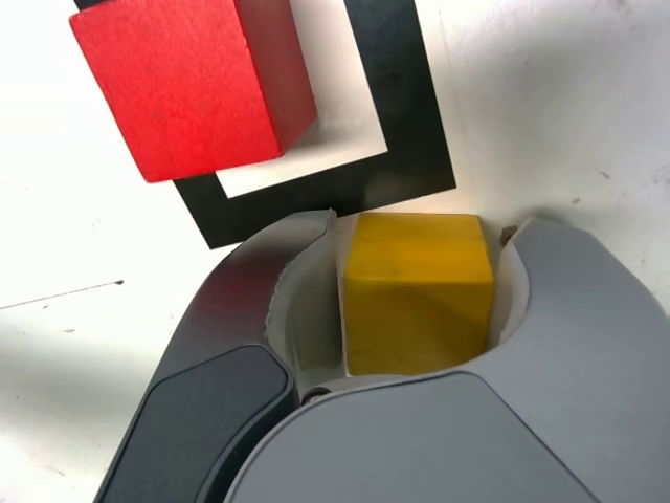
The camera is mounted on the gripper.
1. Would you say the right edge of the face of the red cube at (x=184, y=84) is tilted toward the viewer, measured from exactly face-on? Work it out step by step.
Normal (right, down, forward): [-0.17, 0.48, -0.86]
Result: yep
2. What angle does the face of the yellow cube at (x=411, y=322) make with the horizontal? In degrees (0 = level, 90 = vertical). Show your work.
Normal (right, down, forward): [-0.14, 0.45, -0.88]
Up: [-0.17, 0.51, -0.85]
Result: 4 degrees
